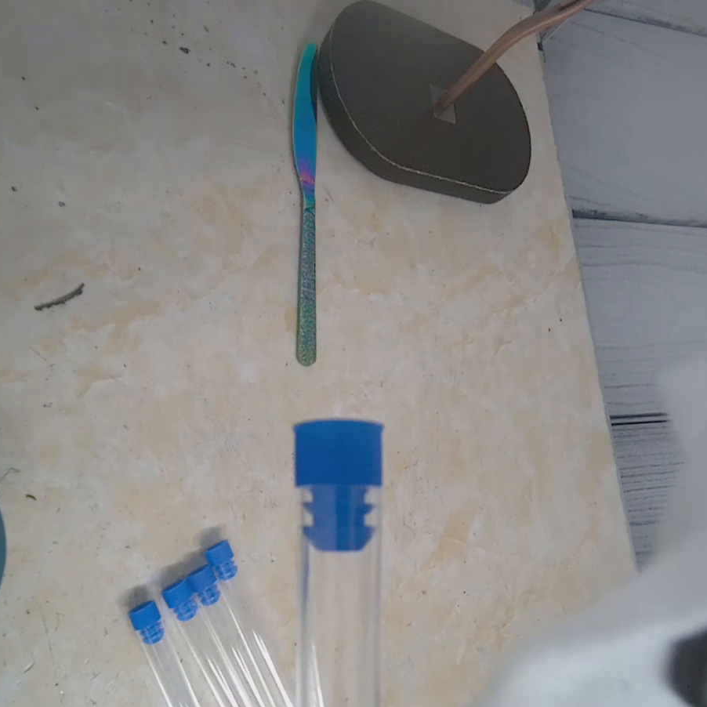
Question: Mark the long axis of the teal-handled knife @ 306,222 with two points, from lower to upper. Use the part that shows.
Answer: 308,365 and 304,43

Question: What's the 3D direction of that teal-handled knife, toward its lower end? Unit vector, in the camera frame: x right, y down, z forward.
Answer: [0.03, 0.95, -0.30]

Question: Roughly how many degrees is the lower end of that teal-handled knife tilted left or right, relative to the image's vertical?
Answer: 1 deg right.

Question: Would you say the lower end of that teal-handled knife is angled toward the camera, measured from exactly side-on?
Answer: Yep.

